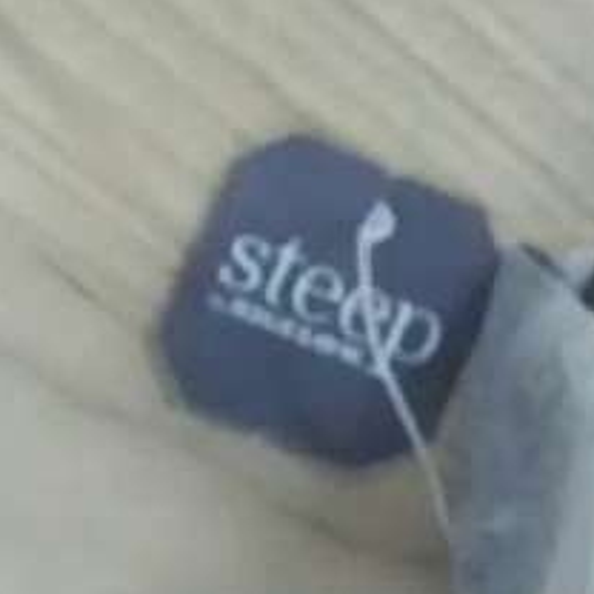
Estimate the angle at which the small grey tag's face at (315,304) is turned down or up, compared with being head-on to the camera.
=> 11° down
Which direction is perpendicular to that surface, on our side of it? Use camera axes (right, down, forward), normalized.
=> (0.07, 0.19, -0.98)
